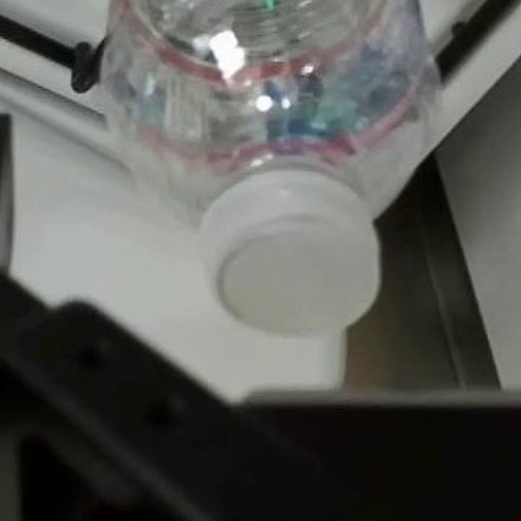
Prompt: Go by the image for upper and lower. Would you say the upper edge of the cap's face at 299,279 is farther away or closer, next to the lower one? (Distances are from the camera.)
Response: closer

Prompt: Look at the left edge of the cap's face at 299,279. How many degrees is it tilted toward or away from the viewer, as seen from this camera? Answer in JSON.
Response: {"direction": "toward", "degrees": 7}

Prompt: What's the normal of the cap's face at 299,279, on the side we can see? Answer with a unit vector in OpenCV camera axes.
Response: (0.07, 0.68, -0.73)

